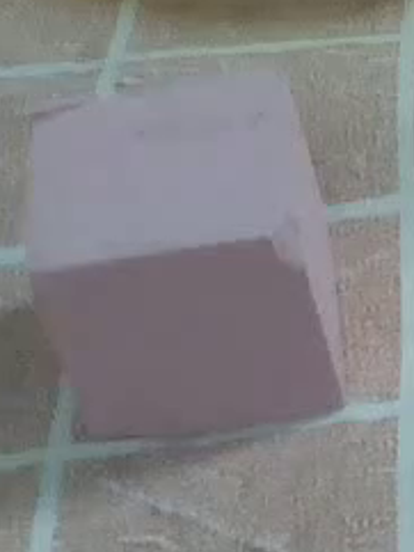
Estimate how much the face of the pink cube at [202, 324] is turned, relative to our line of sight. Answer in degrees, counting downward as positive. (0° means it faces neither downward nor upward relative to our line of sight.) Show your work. Normal (right, down, forward): x=-0.03, y=0.70, z=-0.71
Result: 46
